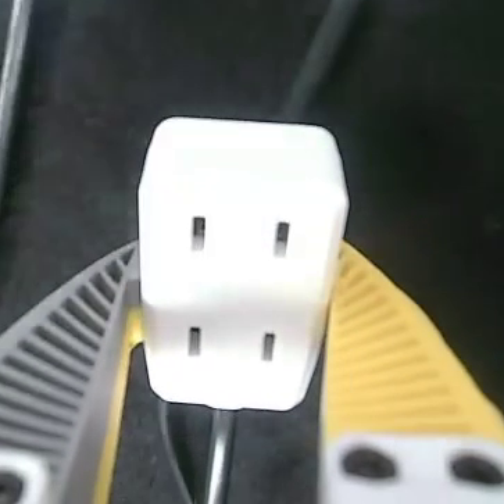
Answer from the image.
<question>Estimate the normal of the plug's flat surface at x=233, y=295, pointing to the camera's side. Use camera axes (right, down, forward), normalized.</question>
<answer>[-0.01, 0.58, -0.81]</answer>
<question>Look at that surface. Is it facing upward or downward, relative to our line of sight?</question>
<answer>Down</answer>
